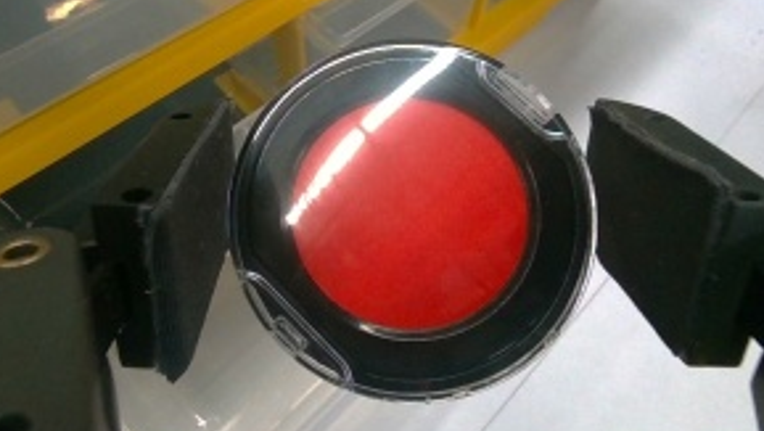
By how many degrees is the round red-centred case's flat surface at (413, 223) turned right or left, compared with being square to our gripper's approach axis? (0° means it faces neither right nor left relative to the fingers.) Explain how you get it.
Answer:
Normal (right, down, forward): x=0.04, y=-0.16, z=-0.99
Fingers: x=-0.01, y=-0.34, z=0.94
Result: Right by 1 deg
